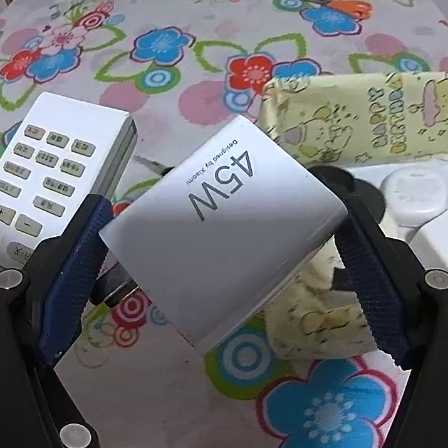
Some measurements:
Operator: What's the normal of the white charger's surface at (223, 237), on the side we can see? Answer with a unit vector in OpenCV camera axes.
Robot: [-0.08, -0.23, -0.97]
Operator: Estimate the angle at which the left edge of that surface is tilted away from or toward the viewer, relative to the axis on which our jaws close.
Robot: away by 5°
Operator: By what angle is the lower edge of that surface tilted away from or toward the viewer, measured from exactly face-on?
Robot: toward by 11°
